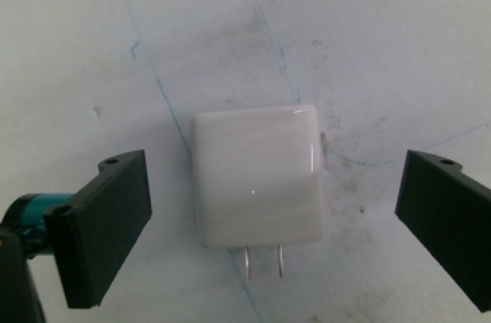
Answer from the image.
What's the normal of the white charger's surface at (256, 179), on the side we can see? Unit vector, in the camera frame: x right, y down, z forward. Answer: [-0.07, -0.03, -1.00]
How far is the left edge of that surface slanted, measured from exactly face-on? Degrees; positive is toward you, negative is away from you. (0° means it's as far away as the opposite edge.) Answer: -2
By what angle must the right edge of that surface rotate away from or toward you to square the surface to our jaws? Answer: turn it away from me by 4°
